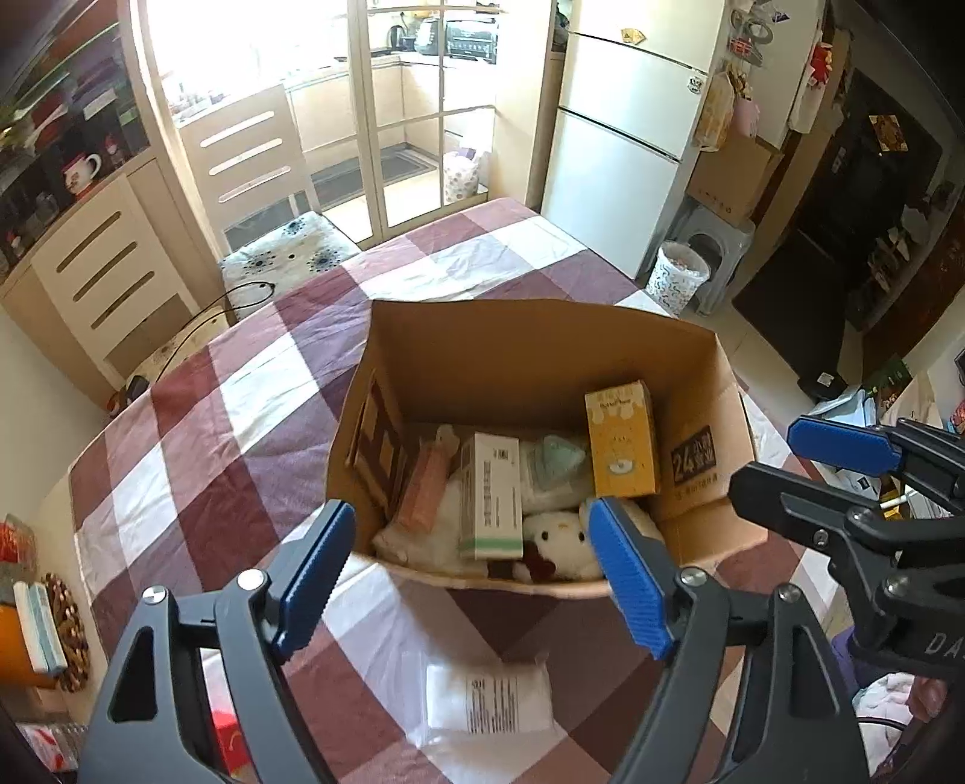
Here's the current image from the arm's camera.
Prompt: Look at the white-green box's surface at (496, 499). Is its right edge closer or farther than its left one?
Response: Farther

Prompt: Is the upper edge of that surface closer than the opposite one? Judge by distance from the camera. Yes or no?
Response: No

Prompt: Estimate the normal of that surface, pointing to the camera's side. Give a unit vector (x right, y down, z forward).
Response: (0.36, -0.45, -0.82)

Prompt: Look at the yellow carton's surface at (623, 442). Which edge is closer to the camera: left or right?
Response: Right

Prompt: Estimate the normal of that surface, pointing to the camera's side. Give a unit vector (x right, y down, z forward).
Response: (-0.57, -0.14, -0.81)

